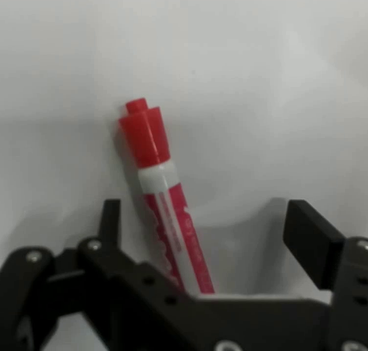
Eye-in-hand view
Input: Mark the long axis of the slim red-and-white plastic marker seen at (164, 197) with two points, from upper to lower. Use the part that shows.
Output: (133, 100) and (196, 298)
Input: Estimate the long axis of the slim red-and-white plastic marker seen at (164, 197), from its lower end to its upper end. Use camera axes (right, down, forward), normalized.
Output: x=-0.30, y=-0.95, z=-0.11
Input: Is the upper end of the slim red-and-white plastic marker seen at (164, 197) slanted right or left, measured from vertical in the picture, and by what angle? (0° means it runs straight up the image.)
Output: left by 18 degrees
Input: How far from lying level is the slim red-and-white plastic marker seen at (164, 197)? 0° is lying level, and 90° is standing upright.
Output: 5 degrees
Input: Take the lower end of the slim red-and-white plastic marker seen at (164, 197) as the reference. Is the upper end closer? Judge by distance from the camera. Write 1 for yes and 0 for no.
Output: 1
